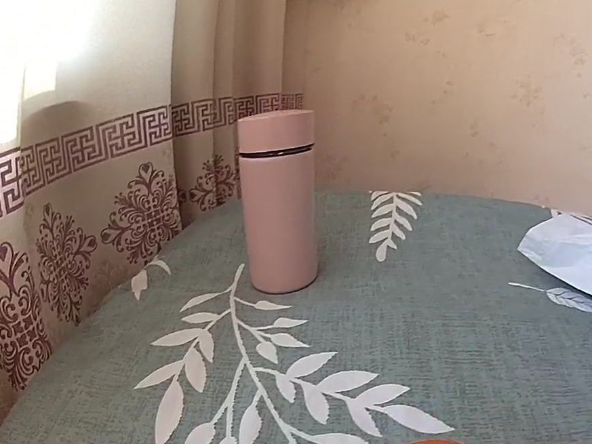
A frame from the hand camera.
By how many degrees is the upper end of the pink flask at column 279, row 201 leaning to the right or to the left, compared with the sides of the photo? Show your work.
Ends: upper column 277, row 110; lower column 286, row 293
Result: to the left by 3°
